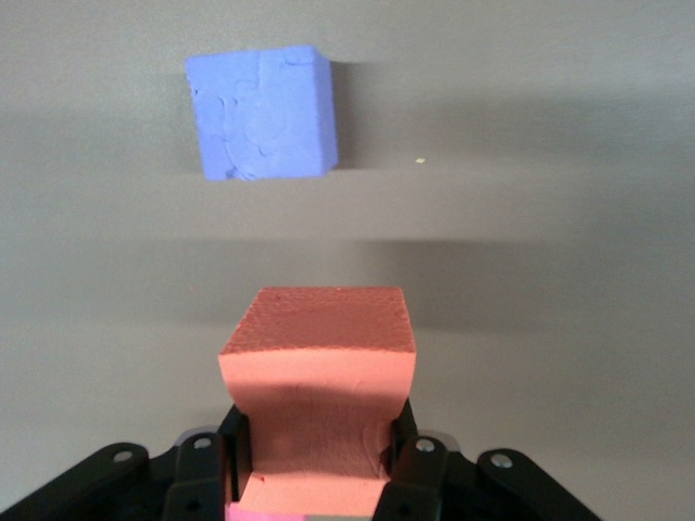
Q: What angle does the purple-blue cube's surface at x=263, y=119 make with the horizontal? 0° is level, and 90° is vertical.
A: 3 deg
